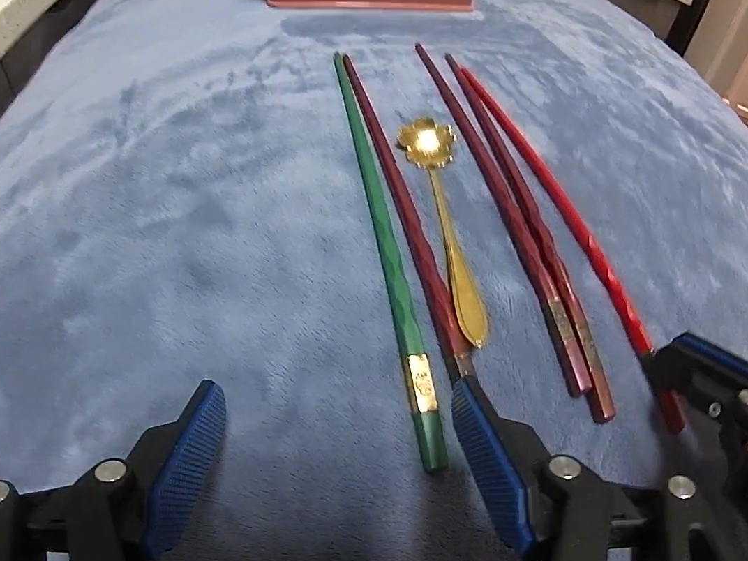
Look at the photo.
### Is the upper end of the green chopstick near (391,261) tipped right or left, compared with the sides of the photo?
Left

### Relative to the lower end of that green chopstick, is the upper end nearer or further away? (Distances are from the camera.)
Further away

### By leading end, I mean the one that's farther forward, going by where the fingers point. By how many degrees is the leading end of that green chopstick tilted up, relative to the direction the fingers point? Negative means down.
42

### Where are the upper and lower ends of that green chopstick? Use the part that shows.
(336,53) and (437,471)

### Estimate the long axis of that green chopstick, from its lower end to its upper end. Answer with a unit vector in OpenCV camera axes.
(-0.18, -0.85, 0.50)

